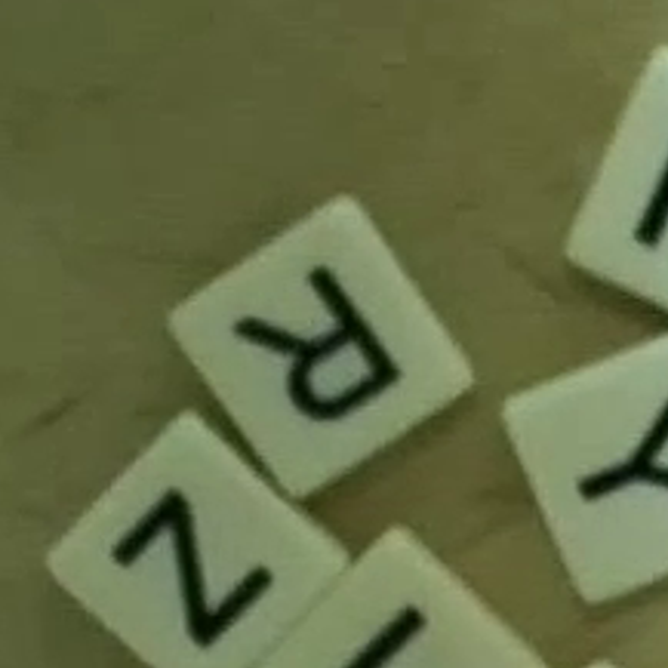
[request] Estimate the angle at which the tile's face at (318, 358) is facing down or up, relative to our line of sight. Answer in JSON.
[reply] {"direction": "down", "degrees": 10}
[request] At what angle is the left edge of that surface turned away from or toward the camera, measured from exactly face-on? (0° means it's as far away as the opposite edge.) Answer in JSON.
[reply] {"direction": "away", "degrees": 12}
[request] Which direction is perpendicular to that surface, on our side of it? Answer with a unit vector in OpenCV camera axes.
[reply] (-0.19, 0.15, -0.97)
